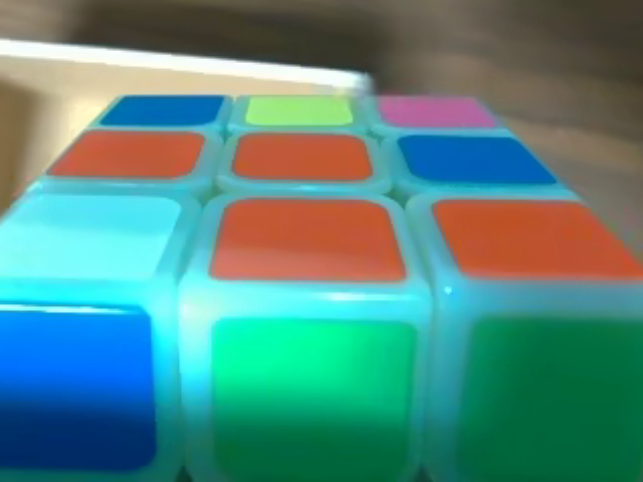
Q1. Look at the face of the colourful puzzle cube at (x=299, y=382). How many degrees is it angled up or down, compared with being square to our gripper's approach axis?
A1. 11° up.

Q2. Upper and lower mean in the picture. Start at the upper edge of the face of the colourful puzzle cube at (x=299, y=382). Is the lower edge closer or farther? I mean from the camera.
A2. Farther.

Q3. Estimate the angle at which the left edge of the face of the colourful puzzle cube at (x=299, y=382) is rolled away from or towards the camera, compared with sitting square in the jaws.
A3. 1° away from the camera.

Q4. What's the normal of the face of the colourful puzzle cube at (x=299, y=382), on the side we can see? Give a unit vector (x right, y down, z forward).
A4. (0.02, 0.41, -0.91)

